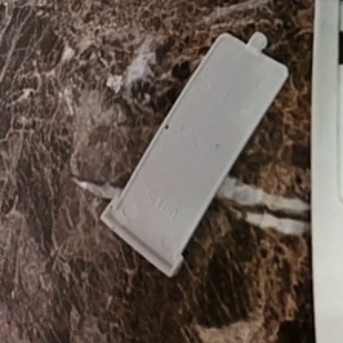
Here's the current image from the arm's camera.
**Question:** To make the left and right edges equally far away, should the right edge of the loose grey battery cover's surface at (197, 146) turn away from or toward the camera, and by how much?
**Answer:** Turn it away from the camera by 24°.

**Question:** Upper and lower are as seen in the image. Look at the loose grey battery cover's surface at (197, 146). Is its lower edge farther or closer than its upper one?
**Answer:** Closer.

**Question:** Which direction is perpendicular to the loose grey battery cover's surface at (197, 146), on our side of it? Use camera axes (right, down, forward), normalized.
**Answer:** [-0.45, -0.13, -0.88]

